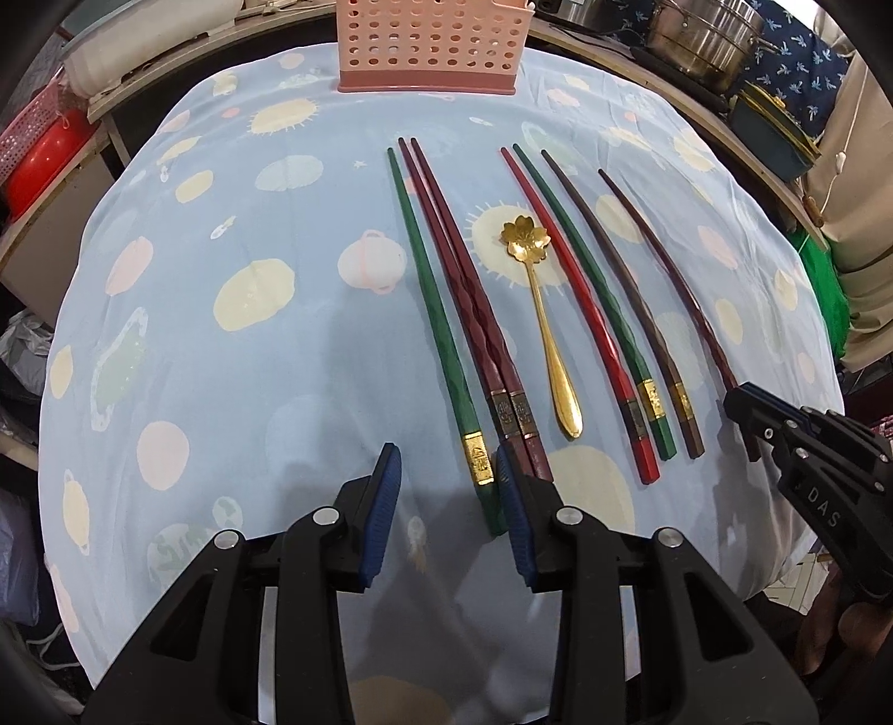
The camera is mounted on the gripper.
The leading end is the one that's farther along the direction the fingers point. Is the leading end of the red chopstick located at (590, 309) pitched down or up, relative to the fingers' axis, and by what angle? 50 degrees up
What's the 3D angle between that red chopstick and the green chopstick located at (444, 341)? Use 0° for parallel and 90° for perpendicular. 3 degrees
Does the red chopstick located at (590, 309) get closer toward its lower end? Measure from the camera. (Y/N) Y
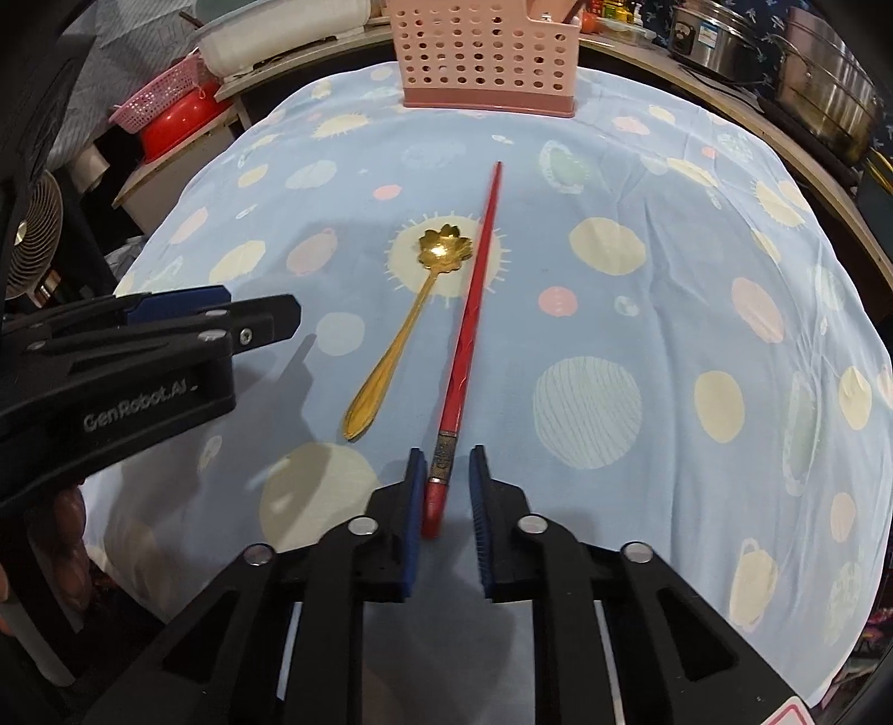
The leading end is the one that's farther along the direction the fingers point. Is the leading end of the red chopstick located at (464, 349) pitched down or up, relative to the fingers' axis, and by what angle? 48 degrees up
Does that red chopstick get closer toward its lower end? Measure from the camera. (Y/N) Y
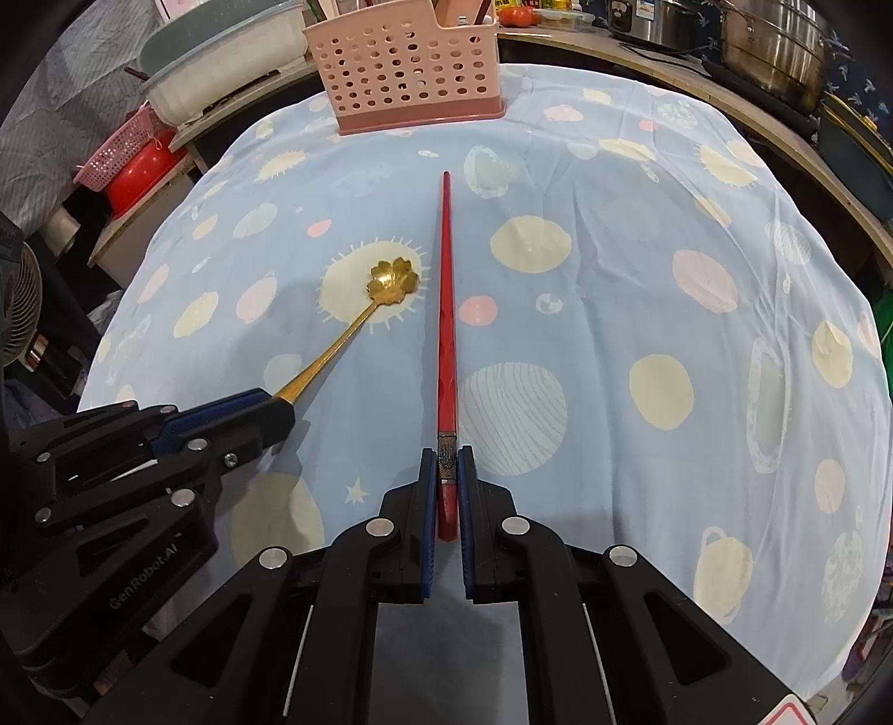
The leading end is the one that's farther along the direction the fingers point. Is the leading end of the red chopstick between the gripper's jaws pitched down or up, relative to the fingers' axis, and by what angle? 46 degrees up
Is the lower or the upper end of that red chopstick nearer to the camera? the lower end
